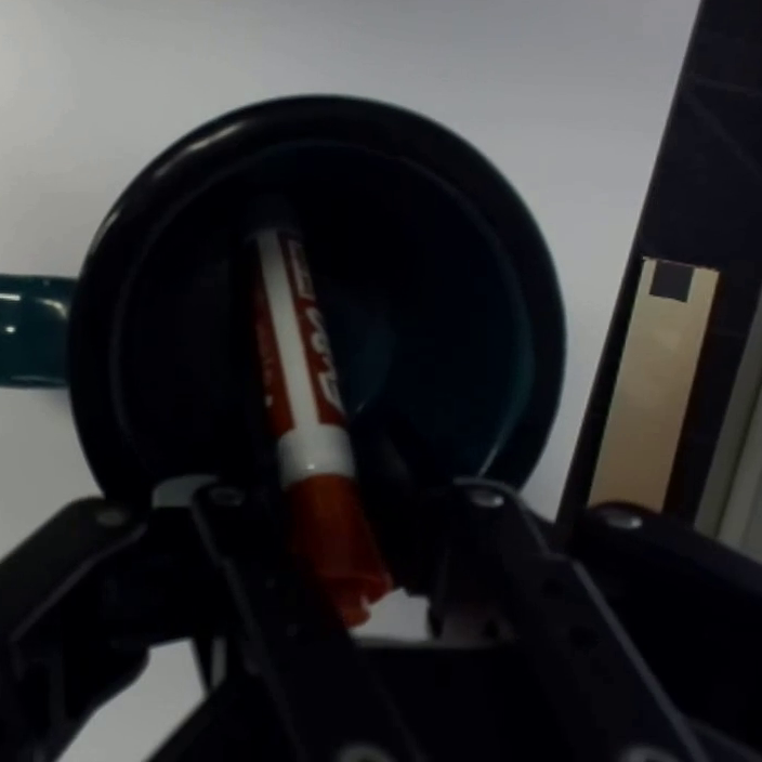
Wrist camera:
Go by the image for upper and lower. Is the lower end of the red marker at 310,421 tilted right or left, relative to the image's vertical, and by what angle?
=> right by 11°
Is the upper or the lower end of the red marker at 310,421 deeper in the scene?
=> upper
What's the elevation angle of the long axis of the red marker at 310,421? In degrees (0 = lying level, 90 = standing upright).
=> 46°
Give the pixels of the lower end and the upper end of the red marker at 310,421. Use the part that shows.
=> 350,626 and 271,225
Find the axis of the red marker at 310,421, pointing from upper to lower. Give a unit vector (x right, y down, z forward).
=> [0.21, 0.79, -0.58]
